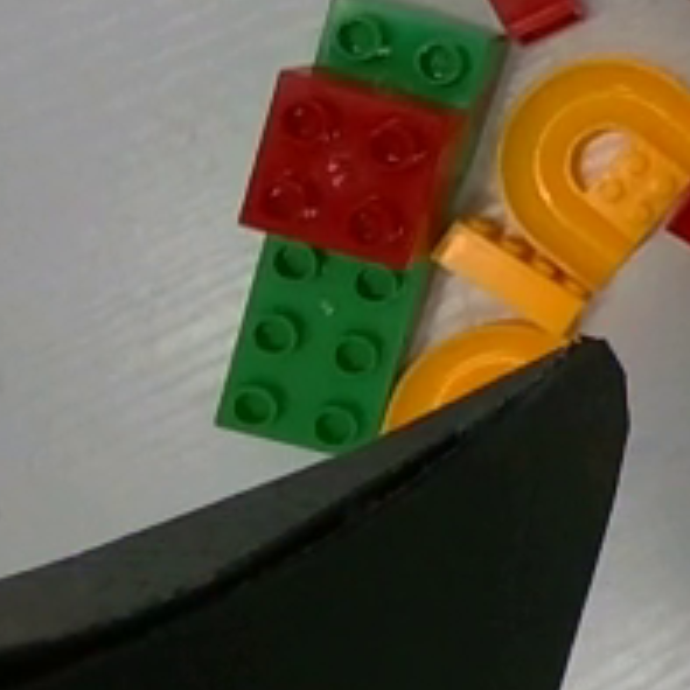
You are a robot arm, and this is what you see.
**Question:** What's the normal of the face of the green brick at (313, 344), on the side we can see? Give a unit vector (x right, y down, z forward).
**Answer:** x=-0.26, y=0.25, z=-0.93

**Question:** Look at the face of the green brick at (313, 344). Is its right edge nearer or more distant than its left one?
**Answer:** Nearer.

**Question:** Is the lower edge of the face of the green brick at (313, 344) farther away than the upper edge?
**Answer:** Yes.

